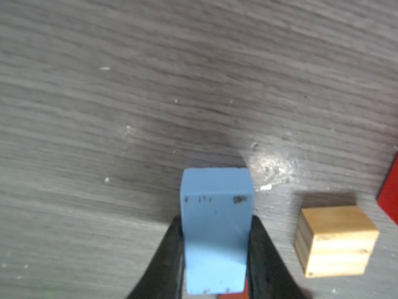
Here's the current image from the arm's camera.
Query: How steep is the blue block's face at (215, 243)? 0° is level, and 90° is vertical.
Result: 1 degree.
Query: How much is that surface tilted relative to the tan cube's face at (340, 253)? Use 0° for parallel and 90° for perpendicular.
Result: 2 degrees.
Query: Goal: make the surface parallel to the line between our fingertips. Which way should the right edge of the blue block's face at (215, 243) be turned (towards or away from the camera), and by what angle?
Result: Turn it towards the camera by 1 degree.
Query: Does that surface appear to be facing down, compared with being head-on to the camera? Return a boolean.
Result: True
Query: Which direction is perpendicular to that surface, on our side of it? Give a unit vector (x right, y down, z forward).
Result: x=-0.04, y=0.52, z=-0.85
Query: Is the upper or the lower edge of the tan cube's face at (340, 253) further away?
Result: The lower edge.
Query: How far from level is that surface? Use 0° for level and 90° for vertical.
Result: 1 degree.
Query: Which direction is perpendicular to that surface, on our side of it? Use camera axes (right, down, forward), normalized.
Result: x=-0.02, y=0.50, z=-0.87
